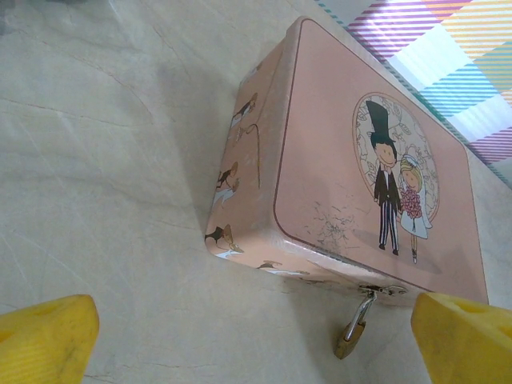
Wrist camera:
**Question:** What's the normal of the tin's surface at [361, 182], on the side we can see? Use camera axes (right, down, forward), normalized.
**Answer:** x=0.56, y=-0.26, z=-0.79

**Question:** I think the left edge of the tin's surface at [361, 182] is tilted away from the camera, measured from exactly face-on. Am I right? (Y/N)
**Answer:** N

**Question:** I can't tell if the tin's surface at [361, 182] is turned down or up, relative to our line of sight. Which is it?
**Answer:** up

